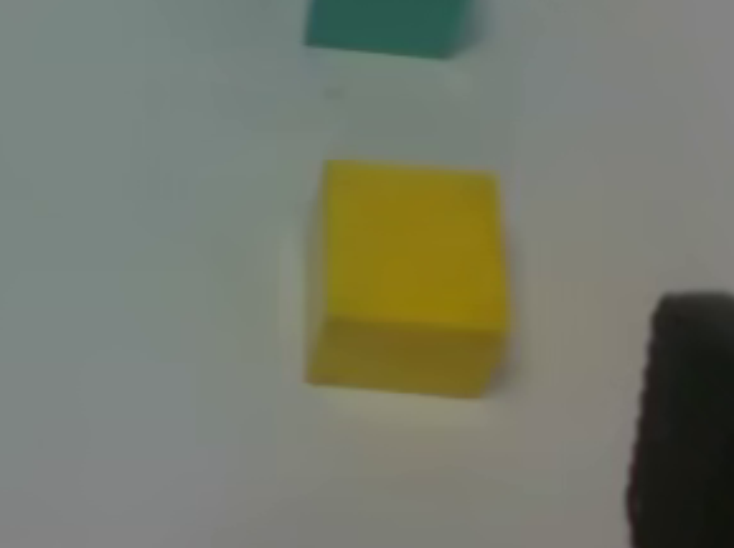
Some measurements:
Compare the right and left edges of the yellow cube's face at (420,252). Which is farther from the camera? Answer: The right edge.
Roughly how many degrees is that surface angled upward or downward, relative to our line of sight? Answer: Upward by 25 deg.
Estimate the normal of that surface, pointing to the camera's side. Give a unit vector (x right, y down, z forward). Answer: [0.12, -0.41, -0.91]
